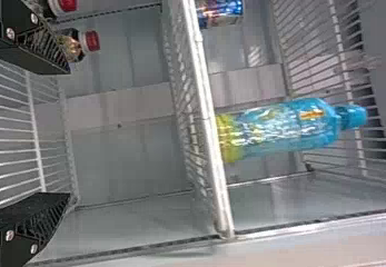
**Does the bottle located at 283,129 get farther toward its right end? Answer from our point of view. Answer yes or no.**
yes

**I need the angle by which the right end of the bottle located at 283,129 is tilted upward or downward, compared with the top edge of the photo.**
upward by 12 degrees

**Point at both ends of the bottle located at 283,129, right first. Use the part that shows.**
366,112 and 219,142

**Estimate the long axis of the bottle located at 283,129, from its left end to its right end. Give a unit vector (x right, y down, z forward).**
[0.96, -0.20, 0.17]

